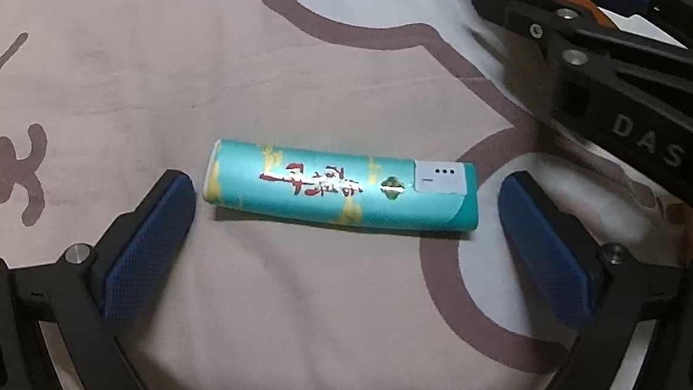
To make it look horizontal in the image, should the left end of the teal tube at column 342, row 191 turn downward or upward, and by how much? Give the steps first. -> Ends: left column 206, row 167; right column 479, row 203
Result: turn it downward by 8°
